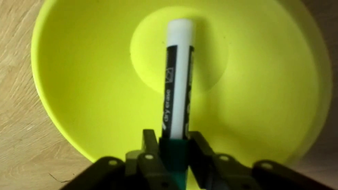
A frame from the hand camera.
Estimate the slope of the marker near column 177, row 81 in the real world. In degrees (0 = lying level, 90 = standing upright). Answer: 37 degrees
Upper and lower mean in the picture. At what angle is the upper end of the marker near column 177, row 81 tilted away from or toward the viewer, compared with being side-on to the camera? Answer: away by 7 degrees
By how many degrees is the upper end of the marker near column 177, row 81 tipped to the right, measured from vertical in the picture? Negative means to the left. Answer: 3
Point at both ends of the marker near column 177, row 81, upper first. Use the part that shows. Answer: column 181, row 19 and column 174, row 139
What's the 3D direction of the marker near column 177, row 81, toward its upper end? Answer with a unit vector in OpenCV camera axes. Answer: (0.05, -1.00, 0.07)
